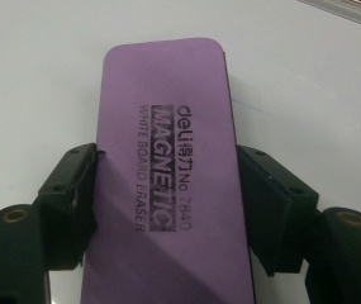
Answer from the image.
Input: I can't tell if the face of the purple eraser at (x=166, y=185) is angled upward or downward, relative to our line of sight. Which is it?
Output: upward
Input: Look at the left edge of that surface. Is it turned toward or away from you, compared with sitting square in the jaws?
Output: away from me
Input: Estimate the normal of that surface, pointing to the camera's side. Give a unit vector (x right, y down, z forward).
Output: x=0.02, y=-0.31, z=-0.95
